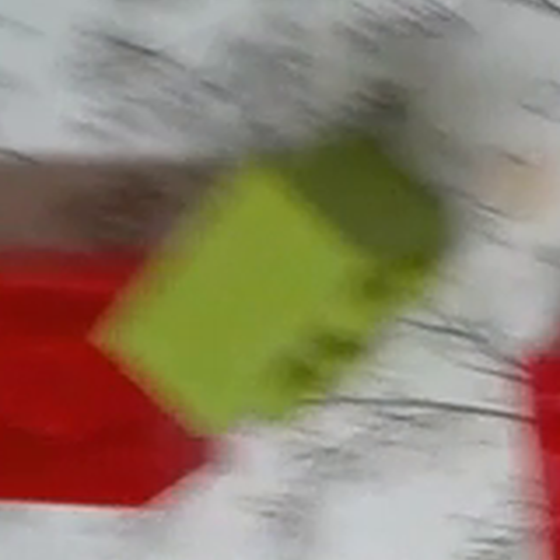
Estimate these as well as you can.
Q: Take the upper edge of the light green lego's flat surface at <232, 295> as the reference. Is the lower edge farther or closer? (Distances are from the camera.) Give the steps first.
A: Normal (right, down, forward): x=-0.44, y=0.25, z=-0.87
Result: Farther
